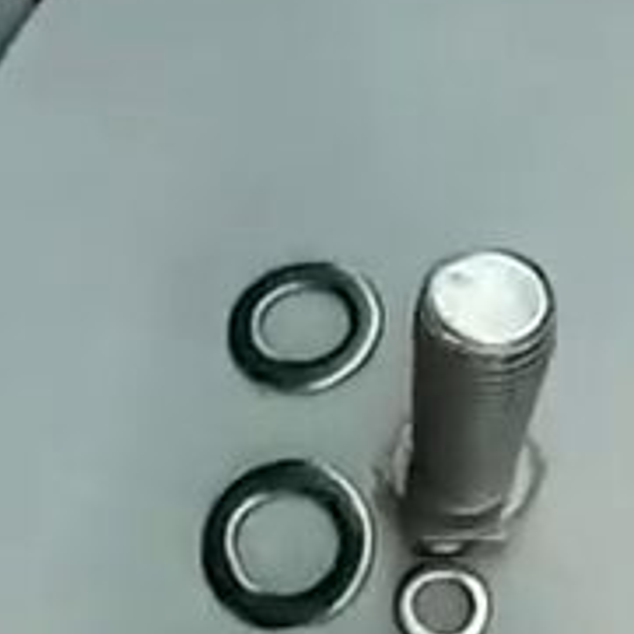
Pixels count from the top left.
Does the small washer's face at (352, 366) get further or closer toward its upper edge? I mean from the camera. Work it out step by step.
Normal (right, down, forward): (-0.10, -0.56, -0.82)
Result: Further
